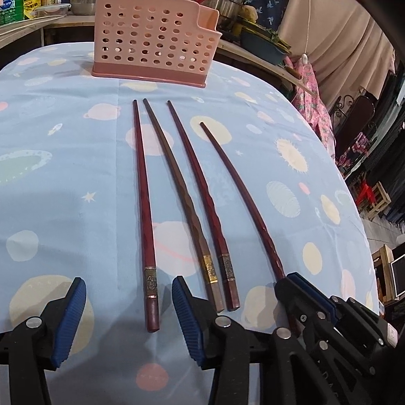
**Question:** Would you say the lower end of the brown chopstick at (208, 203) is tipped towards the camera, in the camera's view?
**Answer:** Yes.

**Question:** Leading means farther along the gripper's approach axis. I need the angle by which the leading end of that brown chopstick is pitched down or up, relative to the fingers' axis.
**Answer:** Up by 47°.

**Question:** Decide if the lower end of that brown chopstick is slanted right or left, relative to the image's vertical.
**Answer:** Right.

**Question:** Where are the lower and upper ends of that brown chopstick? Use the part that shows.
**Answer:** (234, 310) and (167, 100)

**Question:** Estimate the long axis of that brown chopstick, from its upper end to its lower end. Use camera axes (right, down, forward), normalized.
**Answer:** (0.25, 0.83, -0.50)

